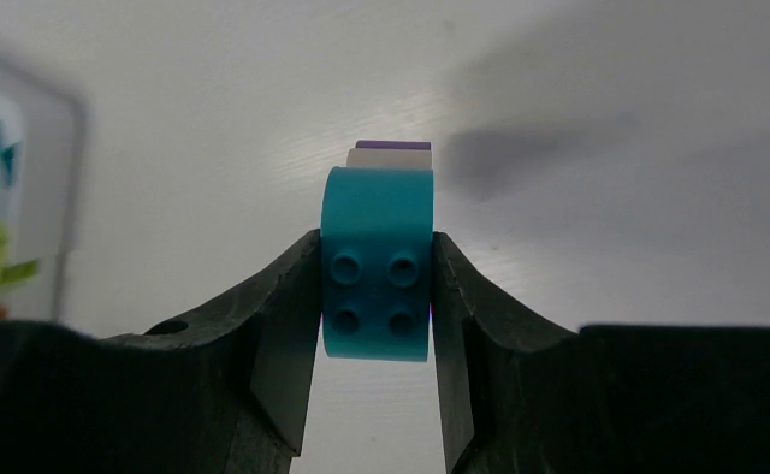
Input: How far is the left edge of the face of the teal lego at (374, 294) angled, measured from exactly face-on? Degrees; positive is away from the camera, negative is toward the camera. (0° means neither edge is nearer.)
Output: 4
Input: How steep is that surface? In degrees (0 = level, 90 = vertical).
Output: 20 degrees
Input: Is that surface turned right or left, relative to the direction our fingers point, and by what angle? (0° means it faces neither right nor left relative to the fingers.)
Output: left by 1 degree
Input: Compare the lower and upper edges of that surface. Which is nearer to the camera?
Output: upper
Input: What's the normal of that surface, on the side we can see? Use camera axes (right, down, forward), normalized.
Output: x=-0.04, y=0.28, z=-0.96
